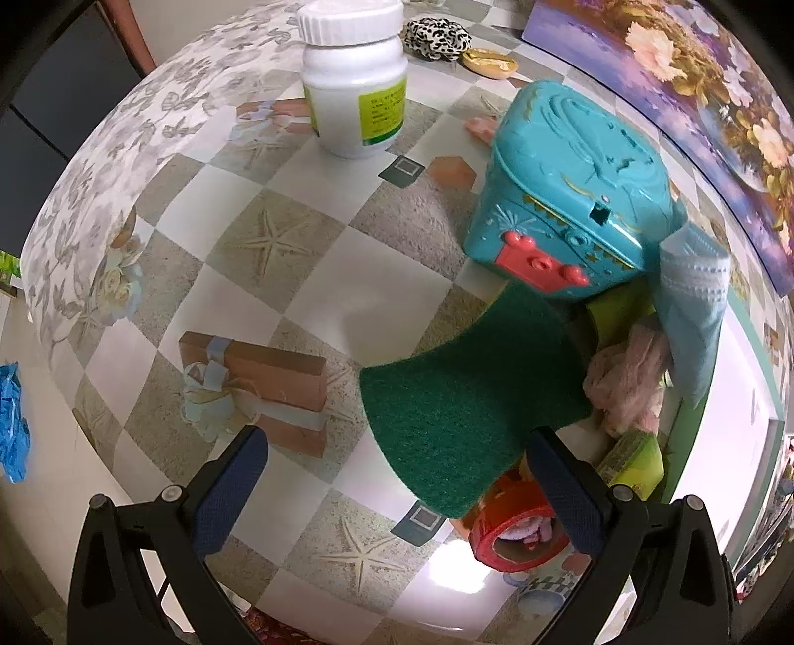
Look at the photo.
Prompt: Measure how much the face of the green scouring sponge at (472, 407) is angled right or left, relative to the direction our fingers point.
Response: Right by 2 degrees.

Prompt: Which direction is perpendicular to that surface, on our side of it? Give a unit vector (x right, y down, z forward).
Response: [0.06, -0.21, -0.98]

